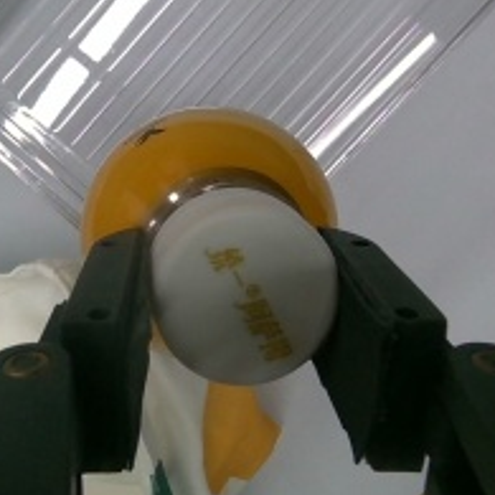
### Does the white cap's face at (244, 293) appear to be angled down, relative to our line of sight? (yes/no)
yes

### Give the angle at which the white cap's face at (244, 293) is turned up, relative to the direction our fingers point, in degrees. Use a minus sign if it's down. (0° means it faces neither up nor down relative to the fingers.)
9

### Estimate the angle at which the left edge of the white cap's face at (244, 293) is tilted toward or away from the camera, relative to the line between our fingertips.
0 degrees

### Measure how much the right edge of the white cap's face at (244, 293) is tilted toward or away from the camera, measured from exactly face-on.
away from the camera by 7 degrees

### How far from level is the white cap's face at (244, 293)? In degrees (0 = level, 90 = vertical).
3 degrees

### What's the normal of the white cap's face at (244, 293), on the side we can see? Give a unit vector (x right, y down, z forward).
(0.13, 0.16, -0.98)

